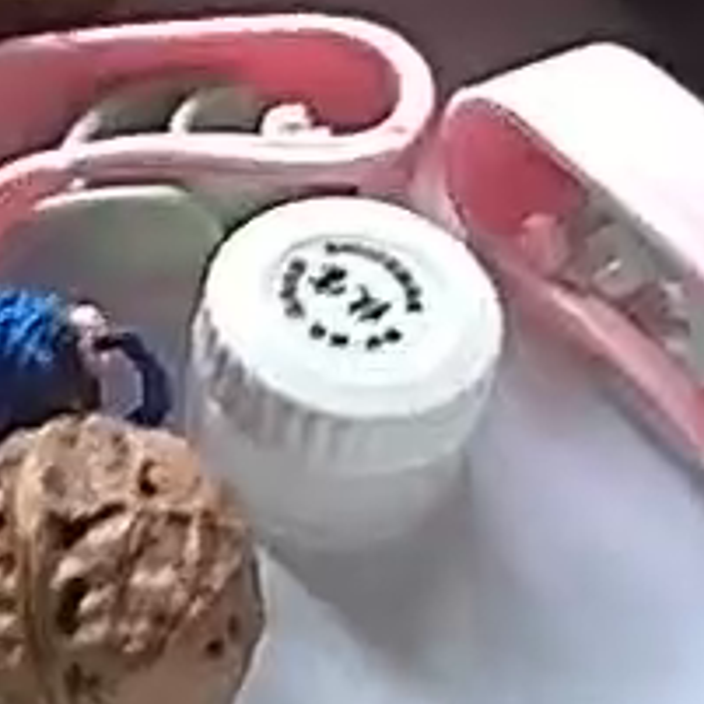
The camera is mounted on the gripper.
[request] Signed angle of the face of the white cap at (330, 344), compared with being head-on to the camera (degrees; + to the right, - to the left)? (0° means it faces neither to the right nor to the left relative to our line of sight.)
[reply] 13
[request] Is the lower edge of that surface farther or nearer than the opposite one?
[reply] nearer
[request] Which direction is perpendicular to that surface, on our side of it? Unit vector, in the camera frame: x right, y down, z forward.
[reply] (0.18, -0.62, -0.76)
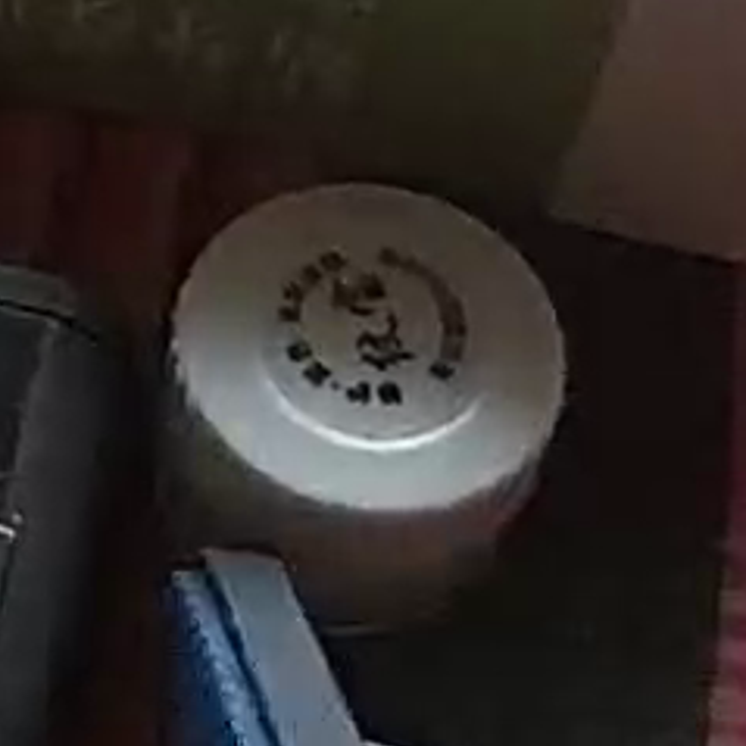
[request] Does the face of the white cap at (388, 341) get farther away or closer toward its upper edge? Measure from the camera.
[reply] farther away
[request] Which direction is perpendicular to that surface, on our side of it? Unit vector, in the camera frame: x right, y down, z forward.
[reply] (0.17, -0.55, -0.82)
